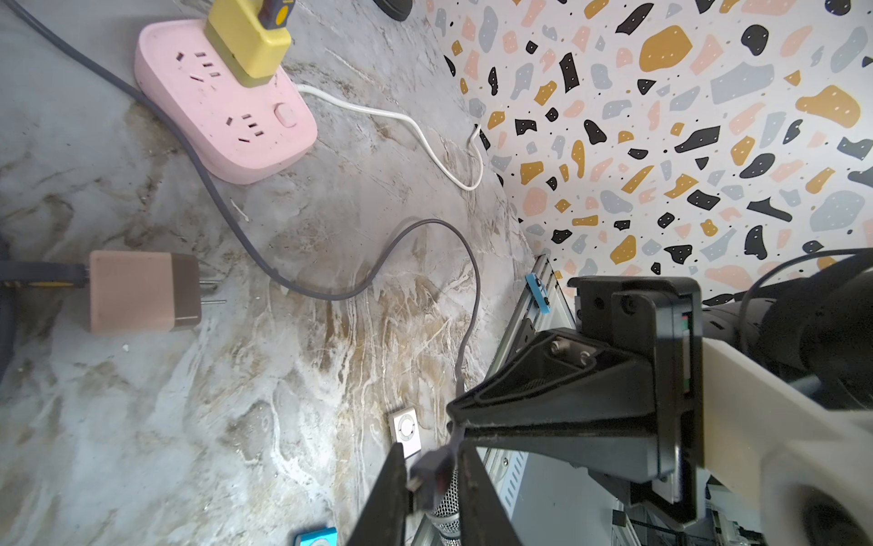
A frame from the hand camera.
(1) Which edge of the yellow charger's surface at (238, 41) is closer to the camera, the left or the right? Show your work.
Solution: Normal (right, down, forward): [-0.40, 0.57, -0.72]
Result: Right.
